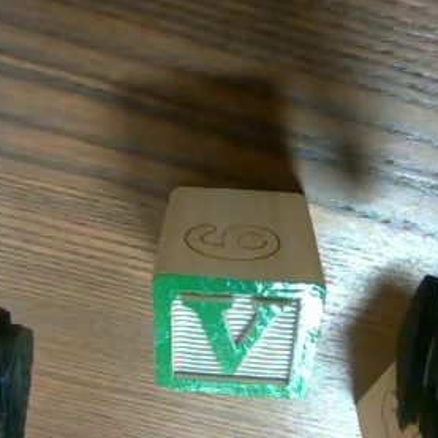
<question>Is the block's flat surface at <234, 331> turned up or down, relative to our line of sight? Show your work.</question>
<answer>Normal (right, down, forward): (-0.02, 0.54, -0.84)
Result: Down.</answer>
